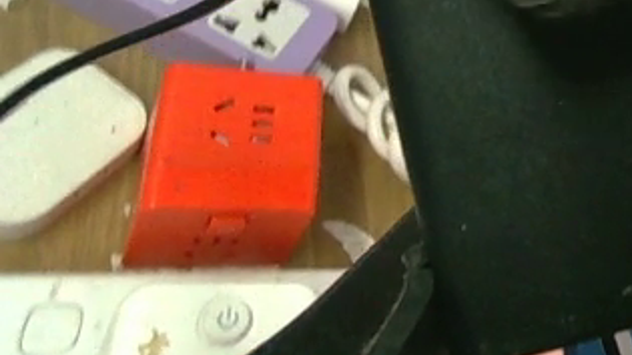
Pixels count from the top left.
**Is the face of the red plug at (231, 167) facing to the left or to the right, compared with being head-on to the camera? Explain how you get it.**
Normal (right, down, forward): (0.23, -0.41, -0.88)
Result: right

